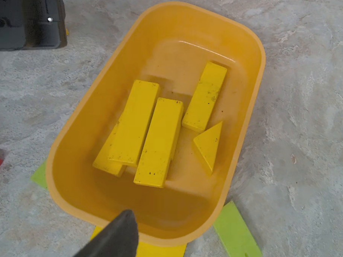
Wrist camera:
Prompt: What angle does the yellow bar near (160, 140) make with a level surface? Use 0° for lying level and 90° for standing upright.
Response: 1°

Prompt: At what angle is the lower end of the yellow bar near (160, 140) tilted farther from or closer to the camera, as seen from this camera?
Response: closer by 13°

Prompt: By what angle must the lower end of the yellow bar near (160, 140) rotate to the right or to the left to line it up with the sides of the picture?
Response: turn it right by 16°

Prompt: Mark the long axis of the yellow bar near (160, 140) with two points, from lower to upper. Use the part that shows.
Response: (148, 185) and (172, 99)

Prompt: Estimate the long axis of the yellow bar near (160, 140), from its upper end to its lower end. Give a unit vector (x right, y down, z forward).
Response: [-0.24, 0.93, -0.27]

